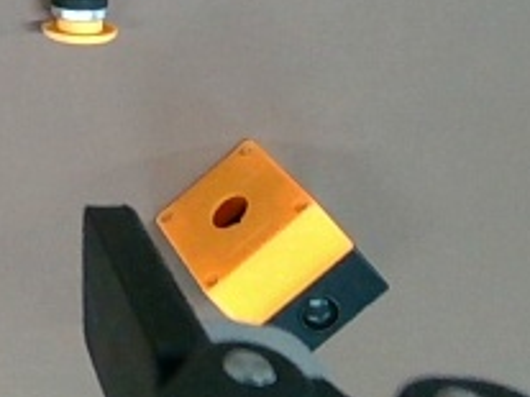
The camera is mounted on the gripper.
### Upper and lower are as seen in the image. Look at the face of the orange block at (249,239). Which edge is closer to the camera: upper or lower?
Lower.

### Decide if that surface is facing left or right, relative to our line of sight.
Left.

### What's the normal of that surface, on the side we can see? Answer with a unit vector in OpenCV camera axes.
(-0.52, -0.60, -0.61)

